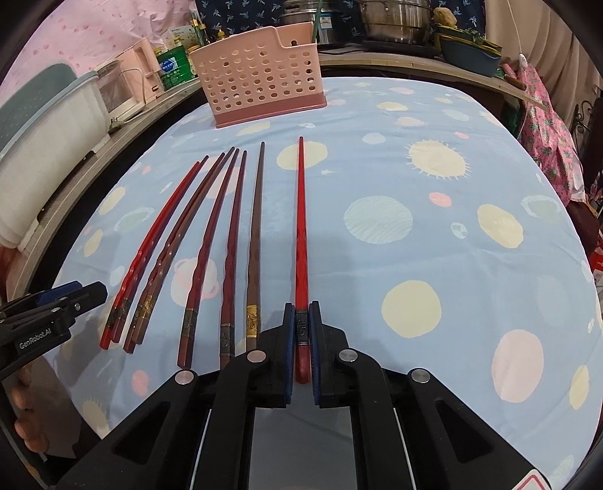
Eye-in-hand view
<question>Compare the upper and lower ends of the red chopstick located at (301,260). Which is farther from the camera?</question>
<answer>the upper end</answer>
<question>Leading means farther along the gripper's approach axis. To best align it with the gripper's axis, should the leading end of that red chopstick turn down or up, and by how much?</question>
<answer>turn it 37° down</answer>
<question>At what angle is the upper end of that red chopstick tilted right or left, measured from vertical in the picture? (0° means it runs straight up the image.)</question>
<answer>0°</answer>
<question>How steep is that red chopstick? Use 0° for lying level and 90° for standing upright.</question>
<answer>3°</answer>
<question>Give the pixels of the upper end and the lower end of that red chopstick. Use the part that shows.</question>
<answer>(301,137) and (302,383)</answer>
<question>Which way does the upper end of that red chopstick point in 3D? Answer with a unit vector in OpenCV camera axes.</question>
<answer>[0.00, -0.76, 0.64]</answer>
